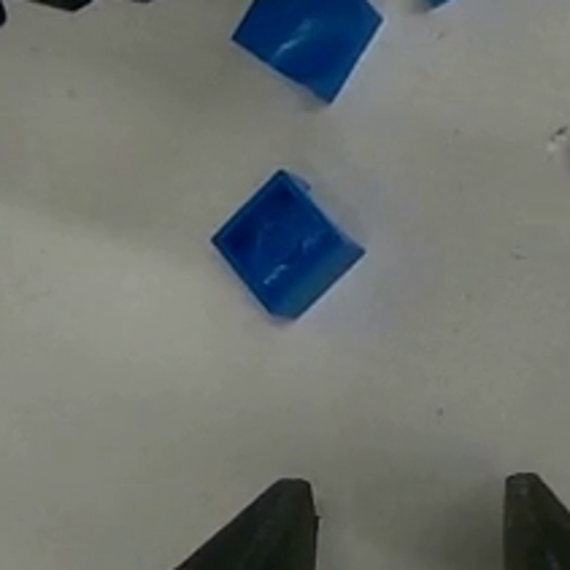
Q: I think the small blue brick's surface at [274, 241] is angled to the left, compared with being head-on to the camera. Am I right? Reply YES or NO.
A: YES
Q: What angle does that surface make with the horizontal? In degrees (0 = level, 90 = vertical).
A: 12 deg
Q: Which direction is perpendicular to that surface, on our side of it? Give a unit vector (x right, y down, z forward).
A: (-0.23, -0.07, -0.97)
